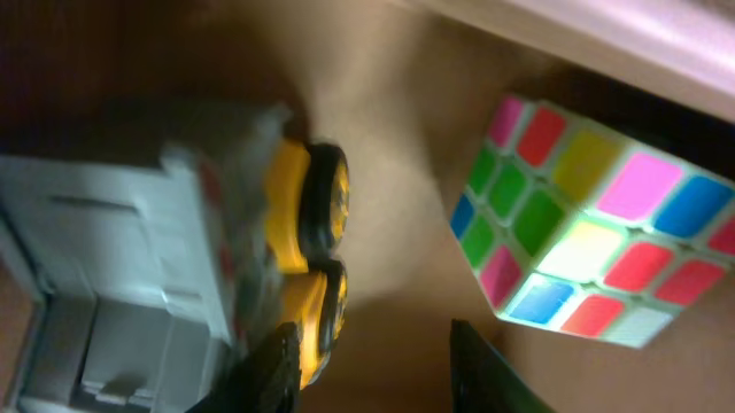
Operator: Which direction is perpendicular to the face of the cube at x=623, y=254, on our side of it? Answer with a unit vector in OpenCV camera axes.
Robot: (0.07, 0.52, -0.85)
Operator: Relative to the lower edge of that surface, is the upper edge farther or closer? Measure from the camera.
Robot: Closer
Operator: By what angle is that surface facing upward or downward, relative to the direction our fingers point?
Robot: Downward by 6 degrees
